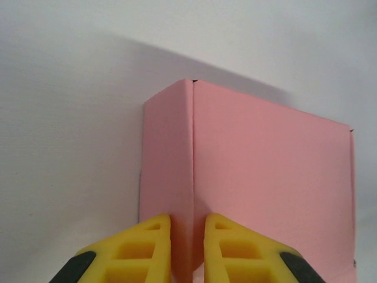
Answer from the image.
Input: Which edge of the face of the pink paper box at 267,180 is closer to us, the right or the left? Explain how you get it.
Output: Normal (right, down, forward): x=0.57, y=-0.08, z=-0.82
Result: The left edge
